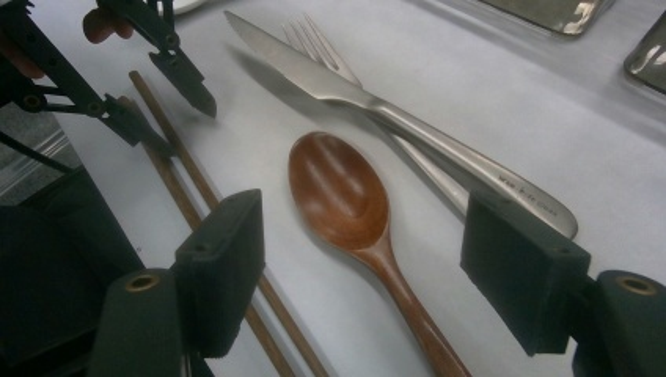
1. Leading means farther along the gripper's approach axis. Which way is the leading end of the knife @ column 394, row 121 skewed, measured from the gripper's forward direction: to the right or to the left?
to the left
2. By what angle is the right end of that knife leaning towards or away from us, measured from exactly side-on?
towards us by 20 deg
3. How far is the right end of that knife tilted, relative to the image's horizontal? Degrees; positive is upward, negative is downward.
-30
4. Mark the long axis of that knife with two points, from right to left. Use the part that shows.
column 581, row 227 and column 220, row 23
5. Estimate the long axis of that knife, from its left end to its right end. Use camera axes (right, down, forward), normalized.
(0.79, 0.54, -0.30)
